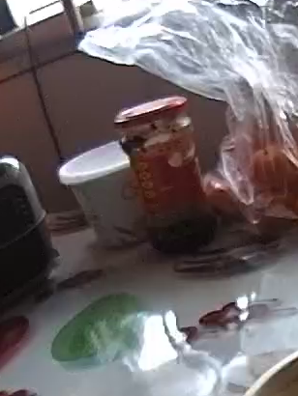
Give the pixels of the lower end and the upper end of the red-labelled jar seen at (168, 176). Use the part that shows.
(188, 252) and (149, 101)
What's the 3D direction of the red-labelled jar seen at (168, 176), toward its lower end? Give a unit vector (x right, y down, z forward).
x=0.28, y=0.91, z=0.31
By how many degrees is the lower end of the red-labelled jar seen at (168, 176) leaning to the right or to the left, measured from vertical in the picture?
15 deg right
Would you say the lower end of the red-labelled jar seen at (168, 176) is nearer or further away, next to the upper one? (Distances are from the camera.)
further away
